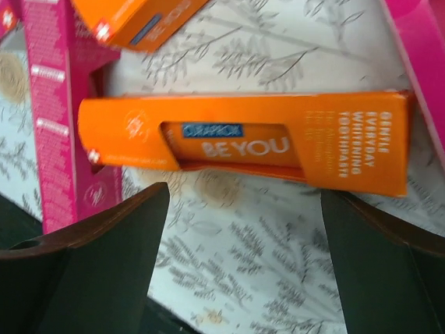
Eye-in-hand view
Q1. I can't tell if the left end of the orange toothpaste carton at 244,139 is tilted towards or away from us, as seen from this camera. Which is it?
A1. away from us

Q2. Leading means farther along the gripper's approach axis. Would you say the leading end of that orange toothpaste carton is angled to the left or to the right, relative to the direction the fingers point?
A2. to the left

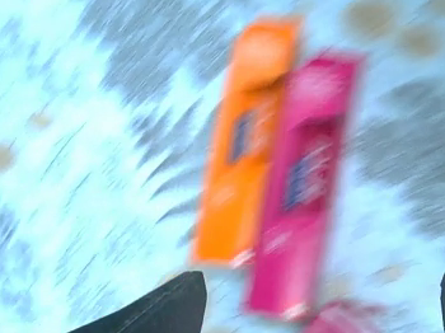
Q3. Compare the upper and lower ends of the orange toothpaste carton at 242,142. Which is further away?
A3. the upper end

